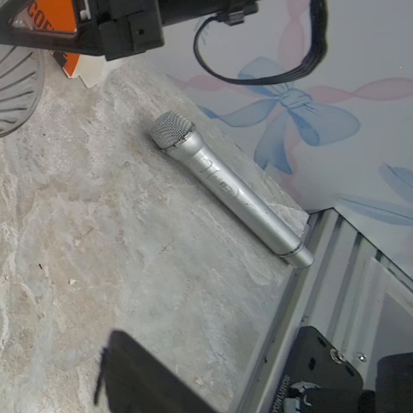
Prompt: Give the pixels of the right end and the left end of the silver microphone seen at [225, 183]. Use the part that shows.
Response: [308, 265] and [158, 118]

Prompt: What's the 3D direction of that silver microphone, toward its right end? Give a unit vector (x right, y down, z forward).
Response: [0.60, 0.69, 0.42]

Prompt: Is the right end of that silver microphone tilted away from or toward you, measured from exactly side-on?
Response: Away from me

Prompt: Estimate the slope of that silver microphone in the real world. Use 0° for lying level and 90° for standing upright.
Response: 4°

